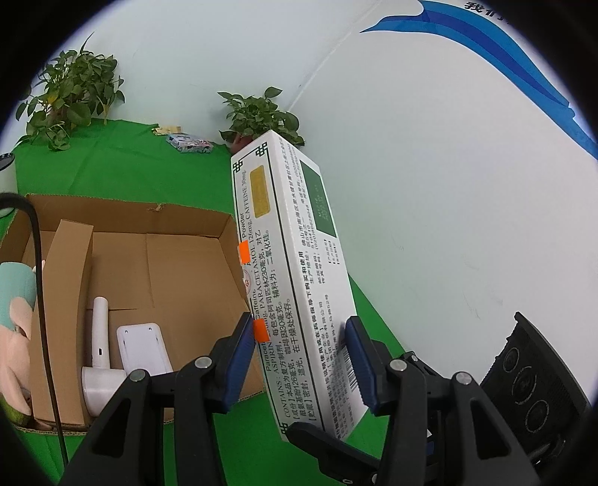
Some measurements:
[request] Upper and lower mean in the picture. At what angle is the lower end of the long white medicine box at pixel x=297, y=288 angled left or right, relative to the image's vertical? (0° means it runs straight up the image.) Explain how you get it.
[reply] Ends: lower x=327, y=443; upper x=270, y=131
Result: 10° right
